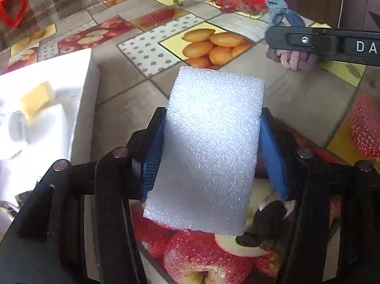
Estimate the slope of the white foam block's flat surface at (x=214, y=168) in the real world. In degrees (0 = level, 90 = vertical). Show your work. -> Normal (right, down, forward): [-0.03, -0.06, -1.00]
Up: [-0.15, -0.54, -0.83]
Result: 30 degrees
